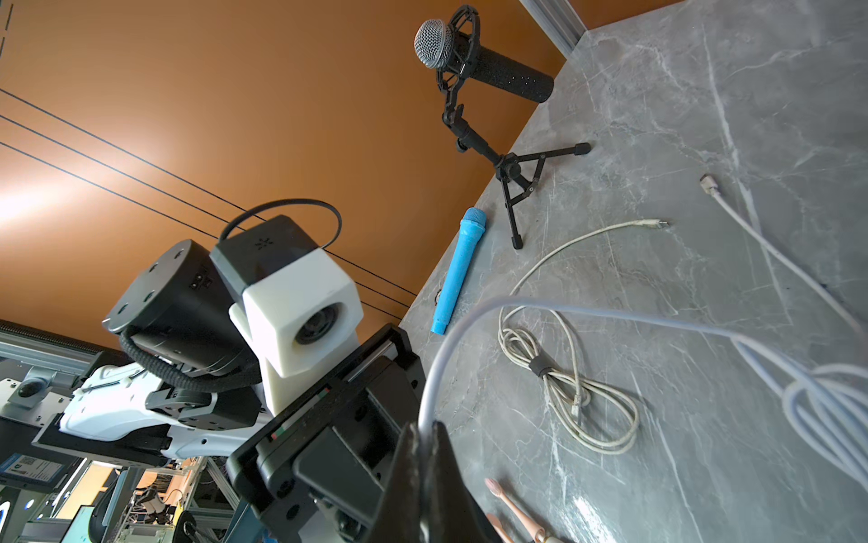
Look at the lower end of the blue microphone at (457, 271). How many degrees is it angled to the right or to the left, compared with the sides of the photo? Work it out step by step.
Ends: lower (436, 333); upper (478, 208)
Result: 18 degrees to the left
